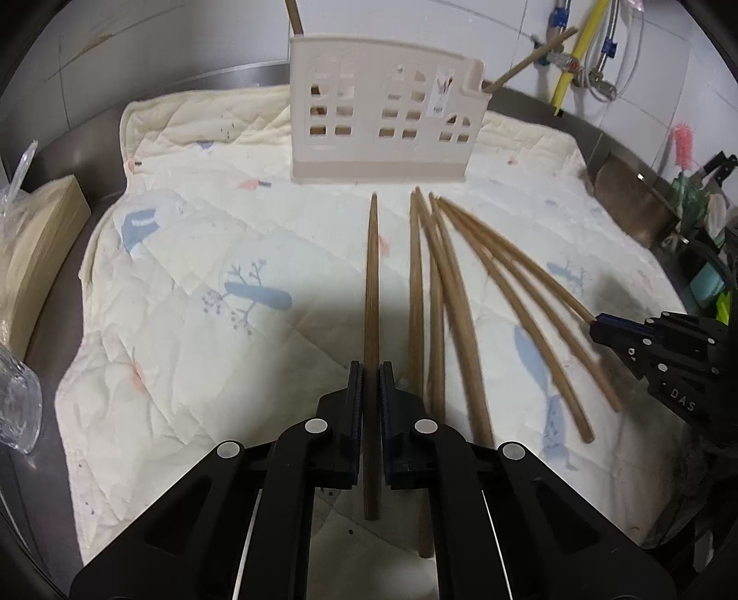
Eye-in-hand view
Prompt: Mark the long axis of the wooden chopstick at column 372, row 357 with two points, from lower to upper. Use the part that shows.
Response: column 371, row 520 and column 372, row 193

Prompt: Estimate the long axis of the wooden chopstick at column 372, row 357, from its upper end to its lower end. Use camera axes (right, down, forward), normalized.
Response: (-0.01, 0.77, -0.64)

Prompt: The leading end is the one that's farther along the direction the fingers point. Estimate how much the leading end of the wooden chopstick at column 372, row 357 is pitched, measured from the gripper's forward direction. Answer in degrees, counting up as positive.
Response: 35

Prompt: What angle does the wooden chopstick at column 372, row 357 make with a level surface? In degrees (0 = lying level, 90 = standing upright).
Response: 2°

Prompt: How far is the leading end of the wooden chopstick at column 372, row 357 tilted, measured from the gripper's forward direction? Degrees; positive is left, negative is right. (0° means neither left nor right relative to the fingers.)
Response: -1

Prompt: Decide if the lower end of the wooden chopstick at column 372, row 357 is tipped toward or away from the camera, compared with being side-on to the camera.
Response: Toward

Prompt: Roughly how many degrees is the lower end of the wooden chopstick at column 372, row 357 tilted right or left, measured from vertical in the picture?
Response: 0°

